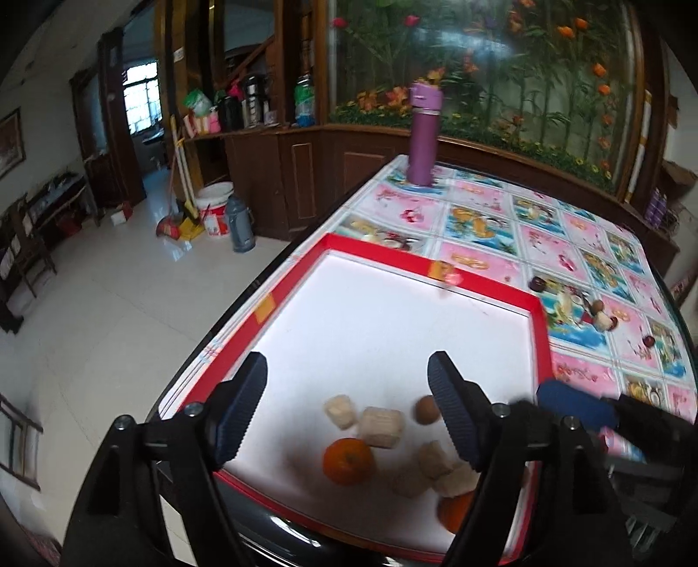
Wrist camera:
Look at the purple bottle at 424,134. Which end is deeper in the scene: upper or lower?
the lower end
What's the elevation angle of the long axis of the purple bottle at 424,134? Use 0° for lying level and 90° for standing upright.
89°
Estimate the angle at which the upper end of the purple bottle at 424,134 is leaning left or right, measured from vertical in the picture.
right by 6°
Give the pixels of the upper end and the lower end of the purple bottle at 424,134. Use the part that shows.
429,82 and 418,186
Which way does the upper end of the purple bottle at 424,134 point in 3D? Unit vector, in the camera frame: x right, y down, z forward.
x=0.01, y=-0.74, z=-0.67
